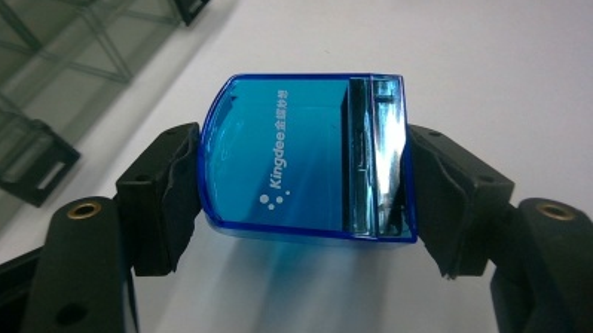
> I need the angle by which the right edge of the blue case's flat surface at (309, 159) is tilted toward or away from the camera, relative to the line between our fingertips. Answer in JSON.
{"direction": "toward", "degrees": 6}
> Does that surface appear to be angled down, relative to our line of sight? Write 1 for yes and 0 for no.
0
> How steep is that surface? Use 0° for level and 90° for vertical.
12°.
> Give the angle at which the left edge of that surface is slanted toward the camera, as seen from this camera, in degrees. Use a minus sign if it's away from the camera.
-1
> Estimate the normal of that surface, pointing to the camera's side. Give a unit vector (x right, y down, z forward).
[-0.05, -0.32, -0.95]
